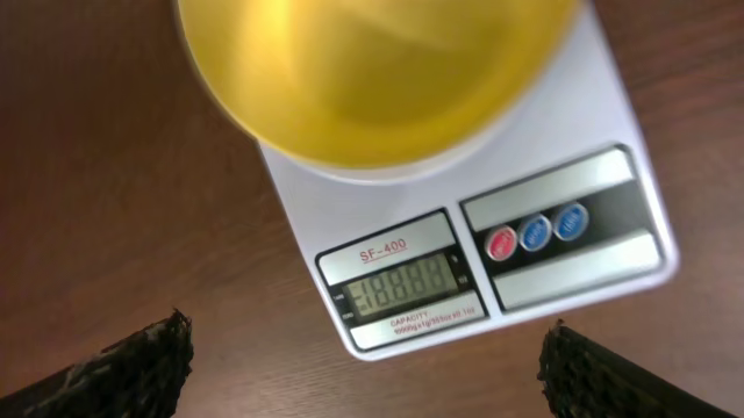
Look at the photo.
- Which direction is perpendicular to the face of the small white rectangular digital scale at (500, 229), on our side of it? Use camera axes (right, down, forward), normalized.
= [-0.22, 0.20, -0.95]
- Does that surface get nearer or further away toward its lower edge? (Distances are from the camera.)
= Further away
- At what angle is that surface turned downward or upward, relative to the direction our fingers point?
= Upward by 14°
